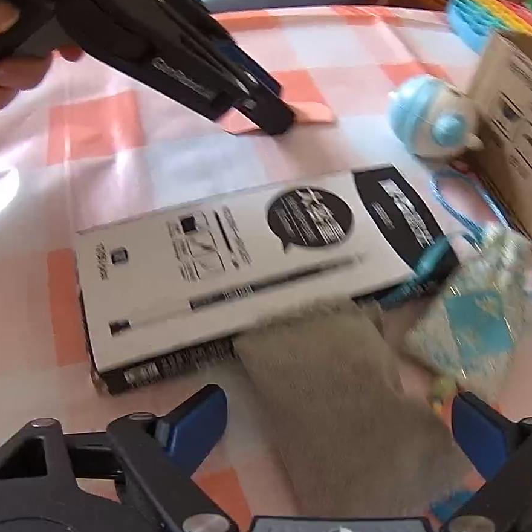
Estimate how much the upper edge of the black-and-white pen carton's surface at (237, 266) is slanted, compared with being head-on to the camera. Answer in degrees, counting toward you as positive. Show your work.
Normal (right, down, forward): x=0.05, y=-0.58, z=-0.81
Result: -35
